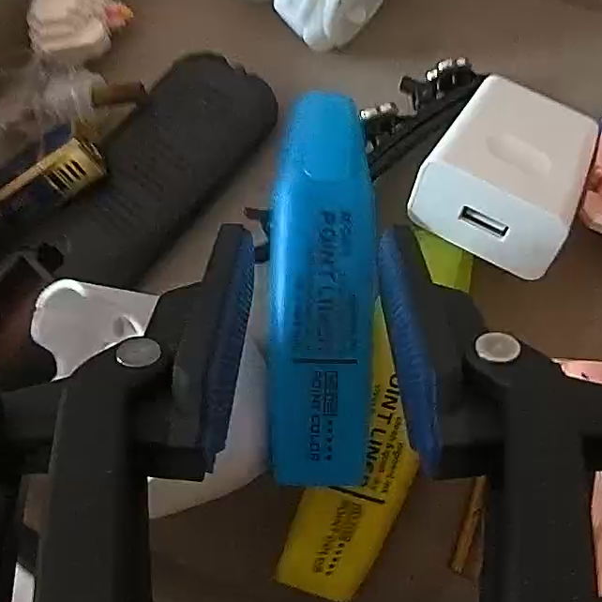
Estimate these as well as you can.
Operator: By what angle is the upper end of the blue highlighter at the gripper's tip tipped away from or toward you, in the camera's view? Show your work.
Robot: Ends: upper (321, 92); lower (317, 487)
Axis, lower to upper (right, down, forward): [0.02, -0.99, 0.13]
Result: 10 degrees away from me
